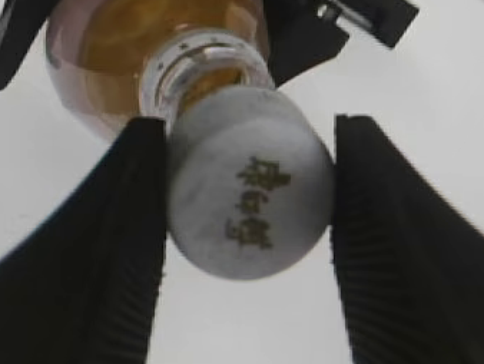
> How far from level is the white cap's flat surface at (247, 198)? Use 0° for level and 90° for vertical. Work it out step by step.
Normal (right, down, forward): x=0.07, y=0.42, z=-0.91
Up: x=0.35, y=0.41, z=-0.85
Result: 17 degrees
